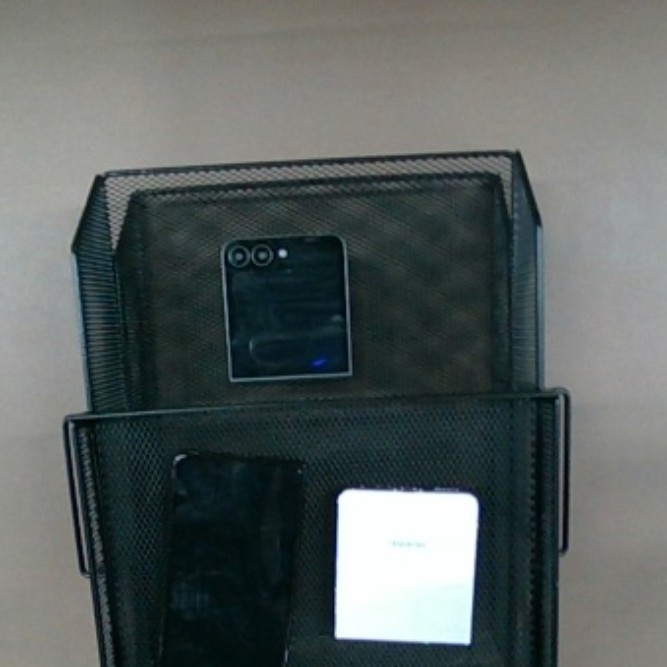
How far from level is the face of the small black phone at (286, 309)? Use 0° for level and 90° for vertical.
1°
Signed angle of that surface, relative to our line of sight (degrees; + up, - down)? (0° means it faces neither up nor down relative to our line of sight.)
3
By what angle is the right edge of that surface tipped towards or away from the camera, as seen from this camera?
Towards the camera by 3°
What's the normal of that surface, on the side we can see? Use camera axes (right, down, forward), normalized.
x=0.00, y=-0.02, z=-1.00
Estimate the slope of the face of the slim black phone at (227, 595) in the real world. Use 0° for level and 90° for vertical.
2°
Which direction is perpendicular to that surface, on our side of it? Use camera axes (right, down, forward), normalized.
x=-0.02, y=-0.02, z=-1.00
